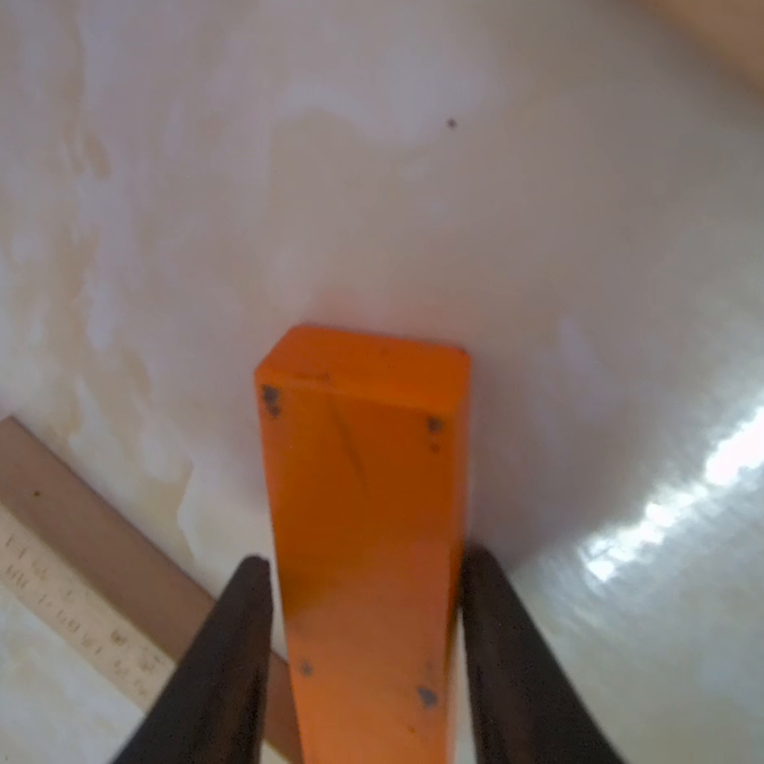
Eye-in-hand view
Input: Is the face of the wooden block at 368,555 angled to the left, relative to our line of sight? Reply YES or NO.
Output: YES
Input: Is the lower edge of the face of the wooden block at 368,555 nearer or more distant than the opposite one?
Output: more distant
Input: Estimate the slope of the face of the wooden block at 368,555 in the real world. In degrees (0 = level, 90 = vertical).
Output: 3°
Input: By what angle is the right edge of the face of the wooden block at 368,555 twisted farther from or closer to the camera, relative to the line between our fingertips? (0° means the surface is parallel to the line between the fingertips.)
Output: 15° closer to the camera
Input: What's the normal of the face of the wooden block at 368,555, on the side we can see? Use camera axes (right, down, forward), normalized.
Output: (-0.23, 0.53, -0.81)
